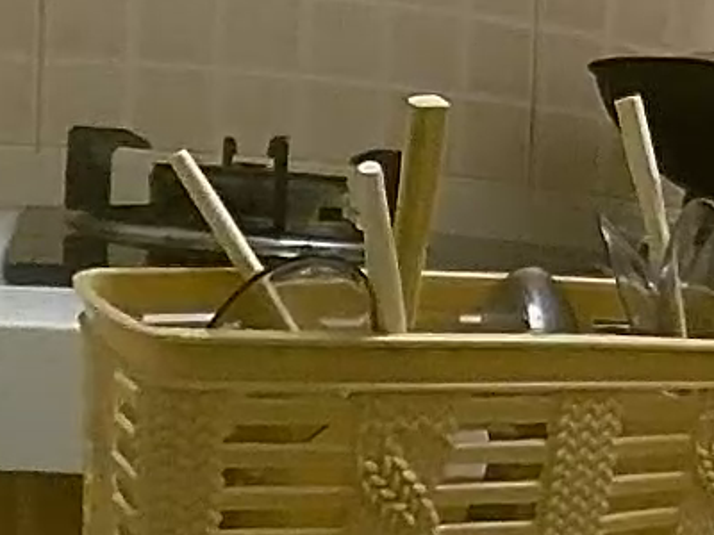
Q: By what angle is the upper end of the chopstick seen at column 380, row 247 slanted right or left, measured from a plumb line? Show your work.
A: Ends: upper column 362, row 160; lower column 396, row 335
Axis, lower to upper (right, down, forward): [-0.17, -0.91, -0.38]
Up: [0.08, -0.99, -0.14]
Result: 14° left.
